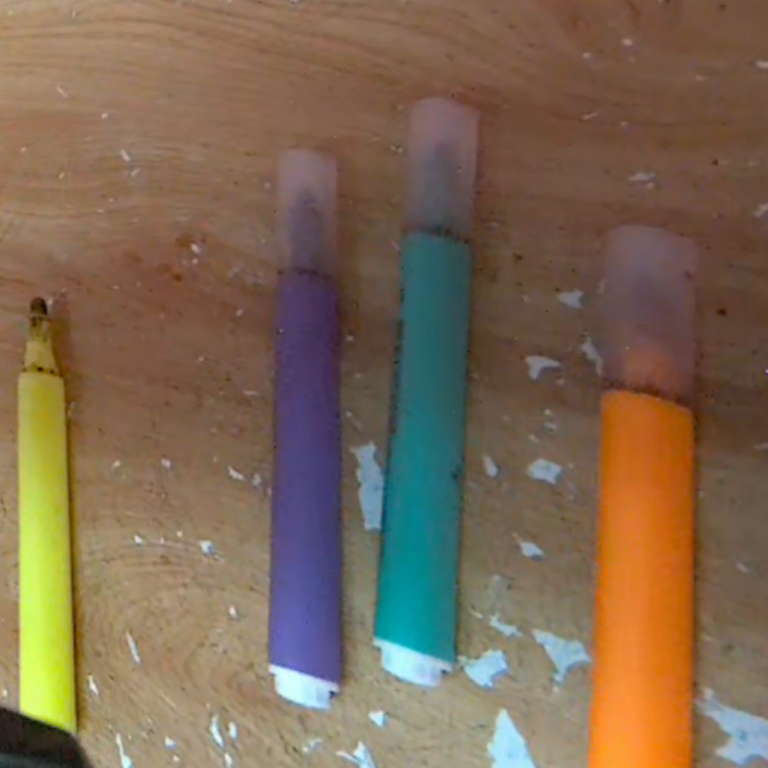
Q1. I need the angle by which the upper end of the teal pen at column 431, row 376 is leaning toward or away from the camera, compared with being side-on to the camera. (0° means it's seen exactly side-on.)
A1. 11 degrees away from the camera

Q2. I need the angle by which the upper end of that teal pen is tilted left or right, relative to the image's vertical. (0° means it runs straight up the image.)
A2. 3 degrees right

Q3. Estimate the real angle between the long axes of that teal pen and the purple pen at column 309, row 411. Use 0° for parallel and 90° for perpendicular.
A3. 5 degrees

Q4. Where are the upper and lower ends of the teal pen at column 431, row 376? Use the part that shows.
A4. column 447, row 99 and column 413, row 682

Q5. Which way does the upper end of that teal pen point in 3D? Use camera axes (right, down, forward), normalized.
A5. (0.15, -0.97, 0.17)

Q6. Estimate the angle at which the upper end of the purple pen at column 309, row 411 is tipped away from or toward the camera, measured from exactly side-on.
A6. 10 degrees away from the camera

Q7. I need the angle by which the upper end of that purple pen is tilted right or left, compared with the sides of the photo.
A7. 0 degrees

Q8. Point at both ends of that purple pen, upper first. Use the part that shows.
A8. column 310, row 151 and column 307, row 706

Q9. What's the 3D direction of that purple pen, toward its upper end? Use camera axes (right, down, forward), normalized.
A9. (0.06, -0.98, 0.19)

